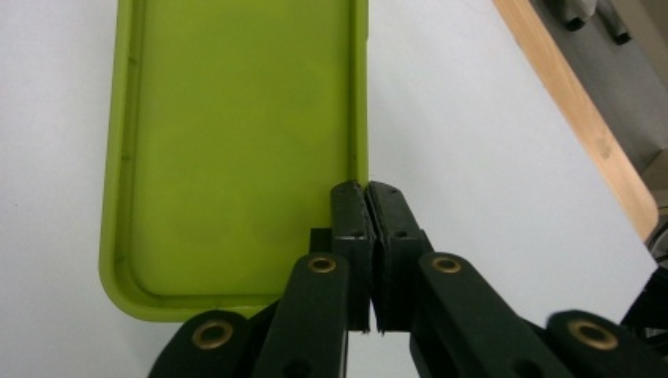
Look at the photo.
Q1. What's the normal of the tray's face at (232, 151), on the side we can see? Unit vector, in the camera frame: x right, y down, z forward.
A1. x=0.12, y=-0.07, z=-0.99

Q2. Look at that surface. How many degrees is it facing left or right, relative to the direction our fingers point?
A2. 7° right.

